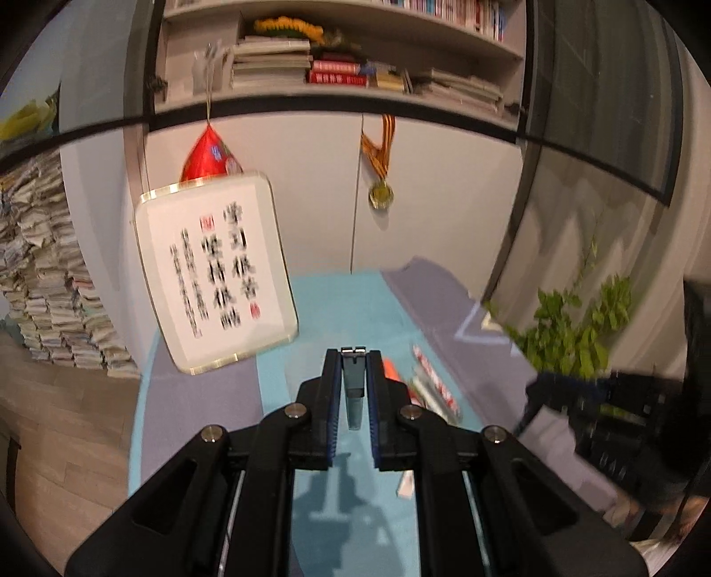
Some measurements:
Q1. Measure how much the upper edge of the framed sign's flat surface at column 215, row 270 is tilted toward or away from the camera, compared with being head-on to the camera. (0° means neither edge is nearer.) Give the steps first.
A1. Normal (right, down, forward): [0.52, 0.12, -0.84]
Result: Toward the camera by 3 degrees

